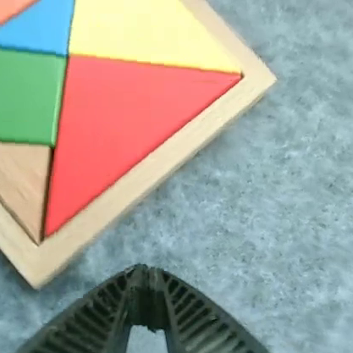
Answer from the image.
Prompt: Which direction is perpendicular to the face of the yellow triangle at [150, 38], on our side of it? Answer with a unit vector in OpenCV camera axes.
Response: x=0.14, y=-0.26, z=-0.95

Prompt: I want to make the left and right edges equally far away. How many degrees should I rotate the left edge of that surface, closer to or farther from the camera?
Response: Turn it farther from the camera by 5°.

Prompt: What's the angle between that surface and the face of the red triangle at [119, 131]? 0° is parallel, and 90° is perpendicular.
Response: 1°.

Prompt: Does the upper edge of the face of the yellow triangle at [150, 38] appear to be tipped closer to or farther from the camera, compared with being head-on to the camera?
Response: Farther.

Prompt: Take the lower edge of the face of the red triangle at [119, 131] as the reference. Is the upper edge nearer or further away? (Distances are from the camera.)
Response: Further away.

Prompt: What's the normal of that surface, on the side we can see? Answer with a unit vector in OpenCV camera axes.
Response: x=0.13, y=-0.26, z=-0.96

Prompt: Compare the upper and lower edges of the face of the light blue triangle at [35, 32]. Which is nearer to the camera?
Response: Lower.

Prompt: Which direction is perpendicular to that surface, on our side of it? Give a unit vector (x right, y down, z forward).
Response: x=0.11, y=-0.26, z=-0.96

